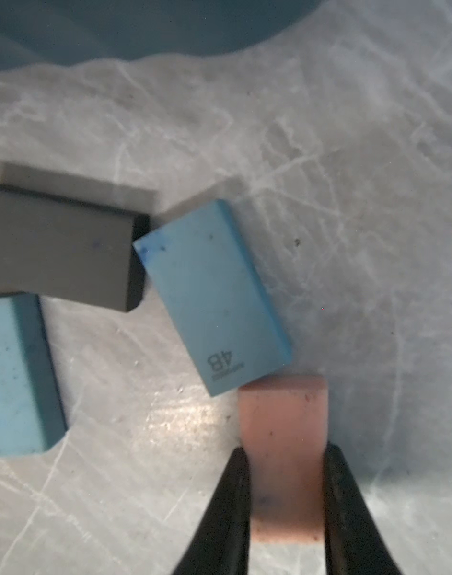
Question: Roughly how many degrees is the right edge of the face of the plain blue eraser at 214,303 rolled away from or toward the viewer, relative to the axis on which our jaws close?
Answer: 2° toward

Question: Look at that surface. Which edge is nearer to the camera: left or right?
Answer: right

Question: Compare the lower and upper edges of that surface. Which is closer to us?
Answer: upper

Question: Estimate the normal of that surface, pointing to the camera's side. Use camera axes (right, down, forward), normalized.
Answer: [-0.23, 0.20, -0.95]

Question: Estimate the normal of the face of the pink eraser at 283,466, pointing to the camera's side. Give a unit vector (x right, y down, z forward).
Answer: [-0.22, 0.15, -0.96]

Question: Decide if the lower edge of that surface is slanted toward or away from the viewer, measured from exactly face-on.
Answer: away

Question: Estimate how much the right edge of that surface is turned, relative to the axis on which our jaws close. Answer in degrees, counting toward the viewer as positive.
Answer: 2

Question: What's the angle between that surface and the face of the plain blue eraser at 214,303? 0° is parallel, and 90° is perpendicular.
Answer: 3°

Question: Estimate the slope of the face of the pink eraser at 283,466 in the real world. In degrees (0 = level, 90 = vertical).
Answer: 2°

